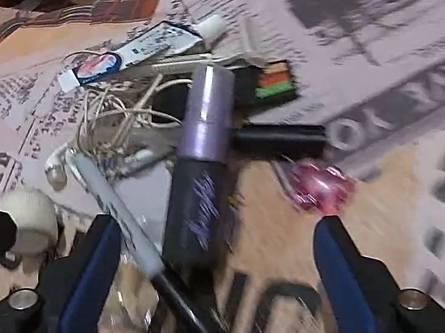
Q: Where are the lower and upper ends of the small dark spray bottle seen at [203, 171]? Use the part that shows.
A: [191, 276] and [215, 66]
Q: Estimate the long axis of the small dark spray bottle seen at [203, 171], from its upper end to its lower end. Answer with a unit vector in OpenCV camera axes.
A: [-0.09, 0.96, -0.28]
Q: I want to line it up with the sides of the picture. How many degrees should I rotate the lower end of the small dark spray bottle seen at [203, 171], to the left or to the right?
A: turn it 7 degrees right
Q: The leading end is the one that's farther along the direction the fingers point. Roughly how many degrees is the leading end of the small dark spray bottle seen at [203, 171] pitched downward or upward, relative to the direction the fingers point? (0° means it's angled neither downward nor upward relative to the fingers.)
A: 54 degrees up
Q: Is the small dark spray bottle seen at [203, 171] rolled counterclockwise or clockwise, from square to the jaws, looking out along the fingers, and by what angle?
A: 7 degrees CW
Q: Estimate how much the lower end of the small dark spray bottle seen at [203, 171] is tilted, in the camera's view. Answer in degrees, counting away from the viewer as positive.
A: -16
